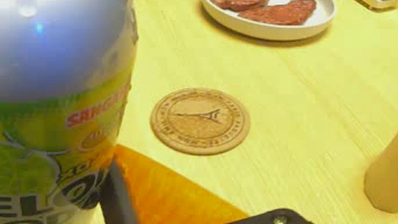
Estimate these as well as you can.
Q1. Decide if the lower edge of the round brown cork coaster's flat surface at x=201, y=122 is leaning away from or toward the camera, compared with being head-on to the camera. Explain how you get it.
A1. Normal (right, down, forward): x=0.15, y=-0.70, z=-0.70
Result: toward

